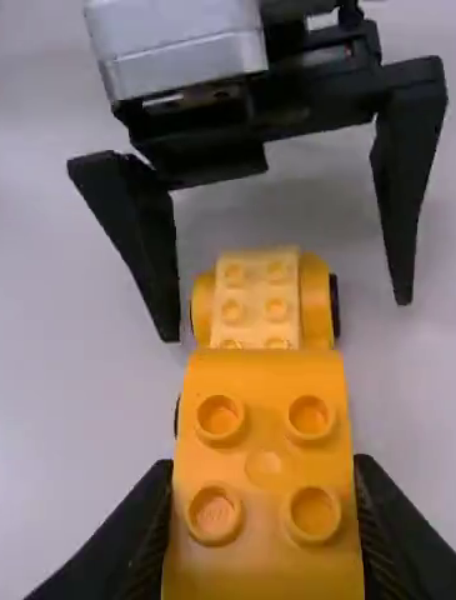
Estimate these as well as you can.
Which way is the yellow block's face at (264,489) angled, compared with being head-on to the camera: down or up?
Up.

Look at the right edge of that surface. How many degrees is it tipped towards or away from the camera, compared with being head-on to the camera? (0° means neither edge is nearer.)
Towards the camera by 2 deg.

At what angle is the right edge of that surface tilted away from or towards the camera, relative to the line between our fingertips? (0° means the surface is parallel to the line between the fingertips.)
Towards the camera by 1 deg.

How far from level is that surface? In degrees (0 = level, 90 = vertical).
9 deg.

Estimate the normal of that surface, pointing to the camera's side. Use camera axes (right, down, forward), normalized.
[-0.09, -0.59, -0.81]

